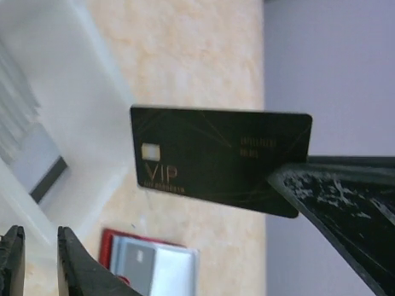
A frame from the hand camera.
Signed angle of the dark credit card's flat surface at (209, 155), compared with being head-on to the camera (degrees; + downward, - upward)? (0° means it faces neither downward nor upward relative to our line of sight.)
25

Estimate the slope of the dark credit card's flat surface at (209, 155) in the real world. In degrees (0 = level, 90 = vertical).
88°

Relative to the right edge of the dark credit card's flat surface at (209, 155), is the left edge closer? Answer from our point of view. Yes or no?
no

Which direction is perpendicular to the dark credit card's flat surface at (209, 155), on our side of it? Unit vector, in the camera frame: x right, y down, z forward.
[-0.35, 0.38, -0.86]

